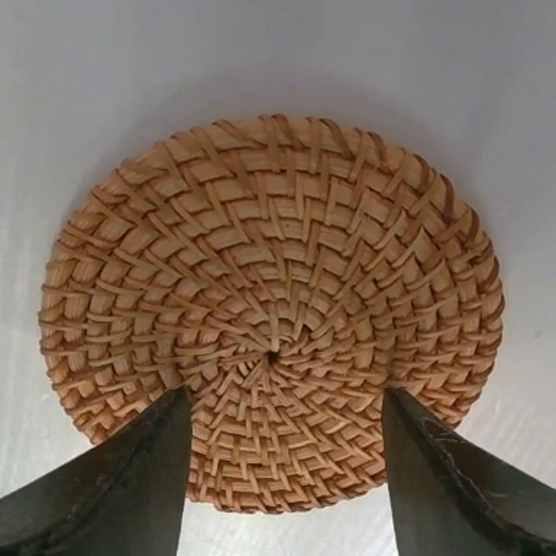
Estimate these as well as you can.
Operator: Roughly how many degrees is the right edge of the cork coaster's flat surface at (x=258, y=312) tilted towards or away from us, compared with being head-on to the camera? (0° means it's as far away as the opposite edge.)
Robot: Away by 1 degree.
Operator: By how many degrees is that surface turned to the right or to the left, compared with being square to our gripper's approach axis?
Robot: Right by 4 degrees.
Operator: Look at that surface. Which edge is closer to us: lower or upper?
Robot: Upper.
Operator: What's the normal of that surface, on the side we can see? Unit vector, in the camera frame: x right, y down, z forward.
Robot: [0.05, 0.41, -0.91]
